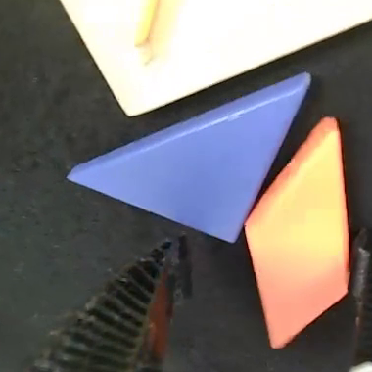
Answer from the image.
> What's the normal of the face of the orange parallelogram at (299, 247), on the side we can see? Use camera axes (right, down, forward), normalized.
(-0.17, 0.48, -0.86)
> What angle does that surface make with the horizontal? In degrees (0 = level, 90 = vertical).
4°
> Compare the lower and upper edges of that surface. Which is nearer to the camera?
Upper
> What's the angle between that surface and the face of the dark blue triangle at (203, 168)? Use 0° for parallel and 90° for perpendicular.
4°
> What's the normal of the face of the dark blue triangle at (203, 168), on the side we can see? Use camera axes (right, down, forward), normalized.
(-0.24, 0.47, -0.85)
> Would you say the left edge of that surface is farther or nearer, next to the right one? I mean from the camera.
Farther
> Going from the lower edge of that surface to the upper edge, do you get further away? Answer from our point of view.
No
